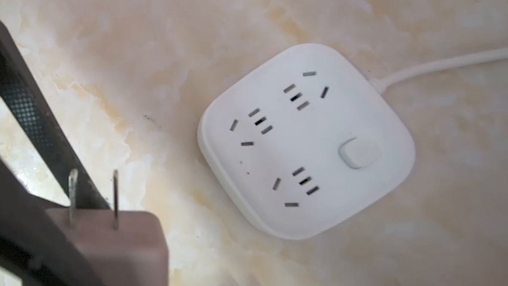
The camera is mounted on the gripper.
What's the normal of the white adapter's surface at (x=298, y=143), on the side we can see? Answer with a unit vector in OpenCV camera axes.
x=0.26, y=-0.15, z=-0.95
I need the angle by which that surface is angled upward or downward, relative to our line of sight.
Up by 9 degrees.
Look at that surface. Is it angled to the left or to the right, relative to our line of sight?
Right.
